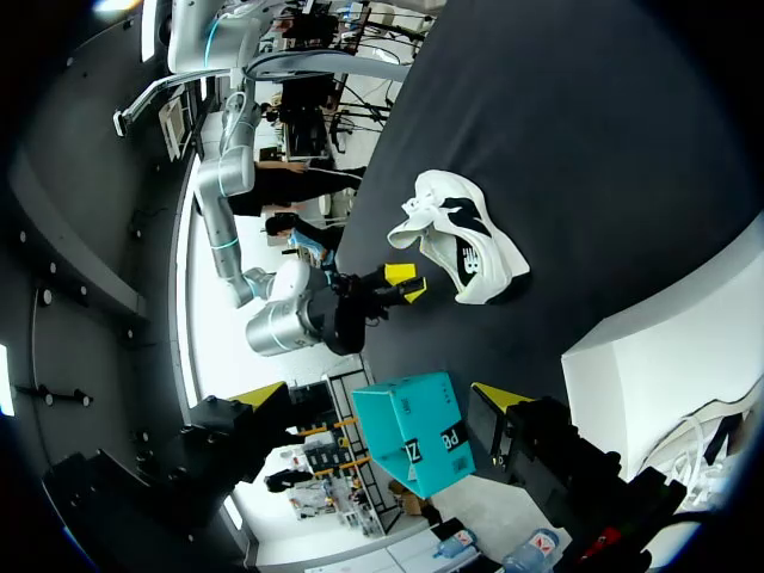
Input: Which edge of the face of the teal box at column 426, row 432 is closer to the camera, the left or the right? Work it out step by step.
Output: Normal (right, down, forward): (0.33, -0.39, -0.86)
Result: left
